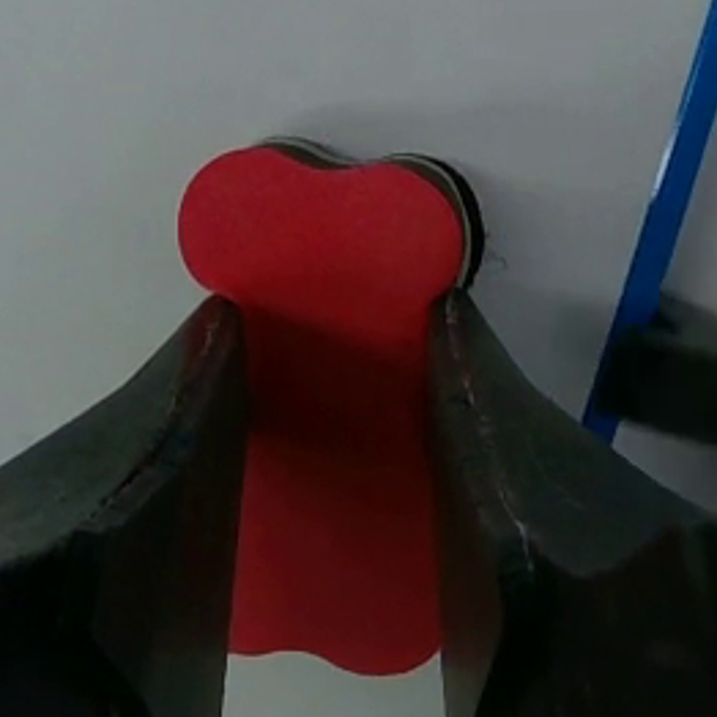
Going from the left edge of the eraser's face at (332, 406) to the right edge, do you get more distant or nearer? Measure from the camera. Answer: Nearer
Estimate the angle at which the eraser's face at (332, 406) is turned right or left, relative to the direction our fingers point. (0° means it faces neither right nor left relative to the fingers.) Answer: 10 degrees left
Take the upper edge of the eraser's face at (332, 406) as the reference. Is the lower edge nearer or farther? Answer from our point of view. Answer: Farther
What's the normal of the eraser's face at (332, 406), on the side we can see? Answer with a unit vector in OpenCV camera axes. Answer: [-0.16, 0.38, -0.91]
